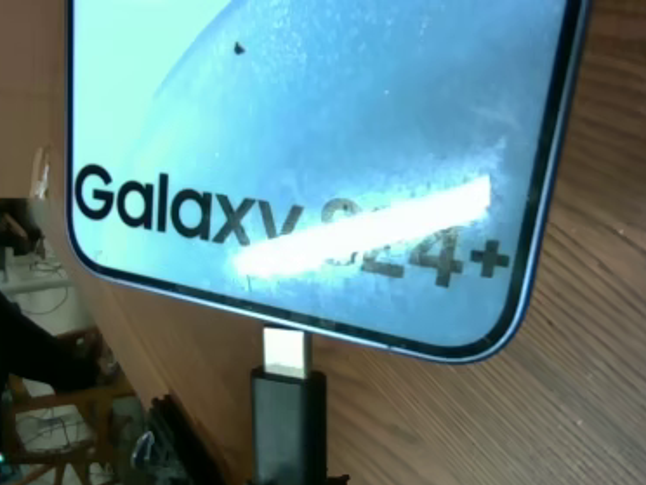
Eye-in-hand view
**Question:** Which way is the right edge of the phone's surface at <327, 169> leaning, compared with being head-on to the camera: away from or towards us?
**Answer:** towards

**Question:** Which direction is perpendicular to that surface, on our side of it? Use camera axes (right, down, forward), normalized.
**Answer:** x=-0.40, y=0.07, z=-0.91

